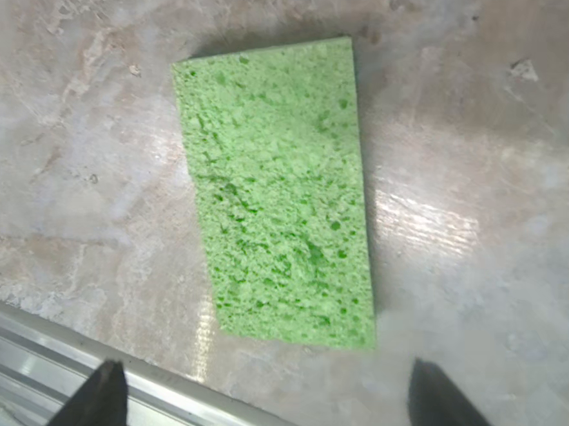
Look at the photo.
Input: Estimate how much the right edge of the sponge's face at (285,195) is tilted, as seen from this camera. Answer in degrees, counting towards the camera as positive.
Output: 18
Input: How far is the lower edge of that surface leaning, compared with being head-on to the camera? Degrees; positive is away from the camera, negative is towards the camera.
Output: 24
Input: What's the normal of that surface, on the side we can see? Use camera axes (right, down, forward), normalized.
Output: [-0.29, 0.42, -0.86]
